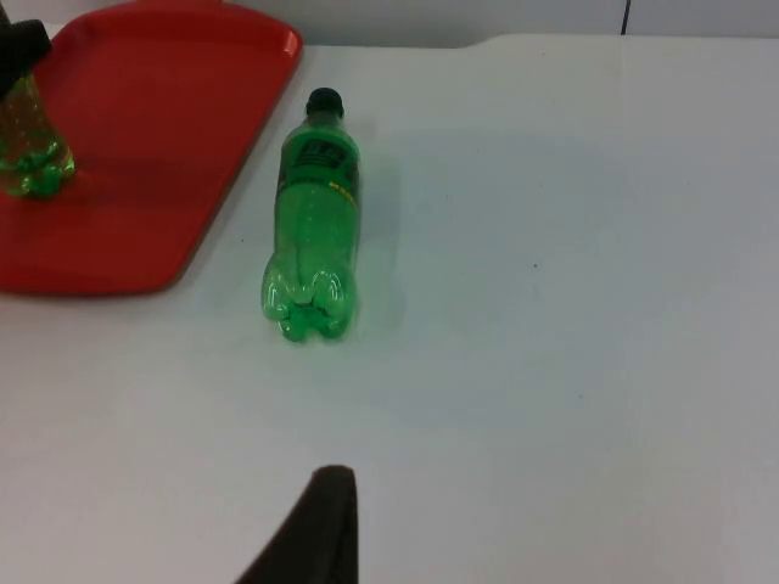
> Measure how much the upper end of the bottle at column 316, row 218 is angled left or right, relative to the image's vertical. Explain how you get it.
Ends: upper column 327, row 88; lower column 306, row 342
Result: 5 degrees right.
